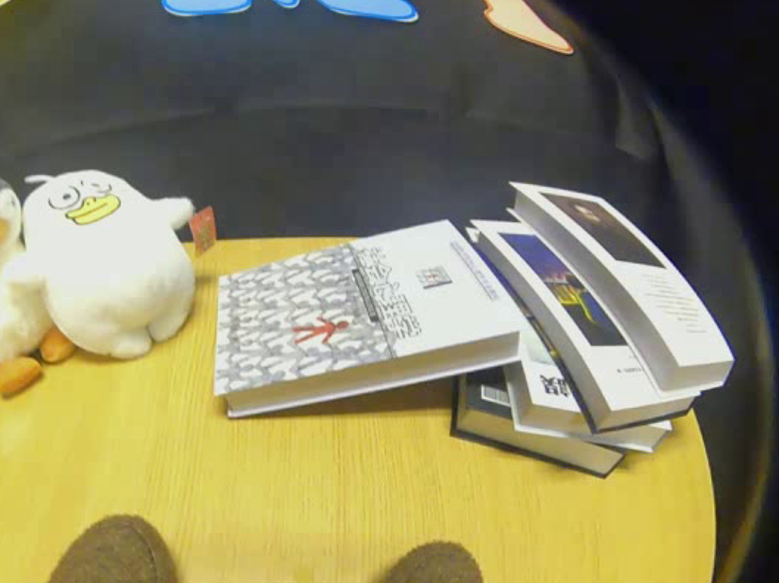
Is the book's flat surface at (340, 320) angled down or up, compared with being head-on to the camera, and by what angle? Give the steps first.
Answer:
Normal (right, down, forward): x=-0.13, y=-0.77, z=-0.62
Result: Up by 48°.
